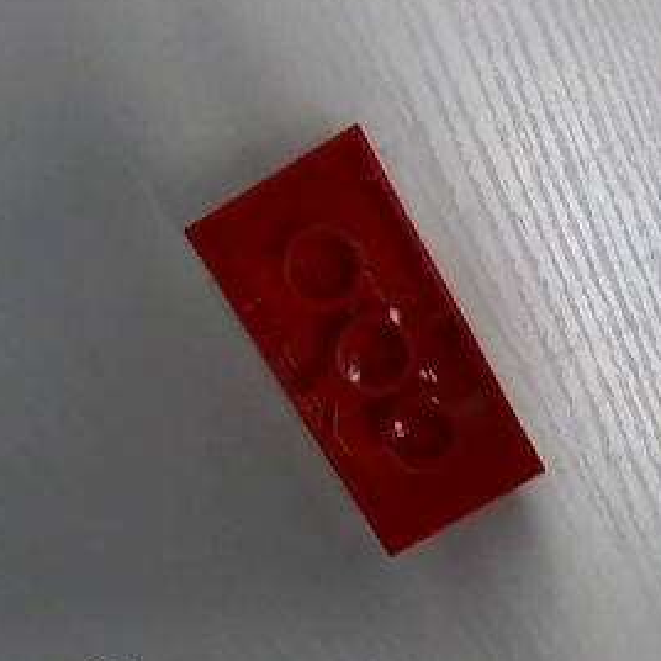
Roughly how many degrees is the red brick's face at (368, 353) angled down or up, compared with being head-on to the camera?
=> down by 8°
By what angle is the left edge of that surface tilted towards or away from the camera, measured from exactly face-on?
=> 0°
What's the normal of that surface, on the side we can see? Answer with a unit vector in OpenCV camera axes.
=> x=-0.04, y=0.11, z=-0.99
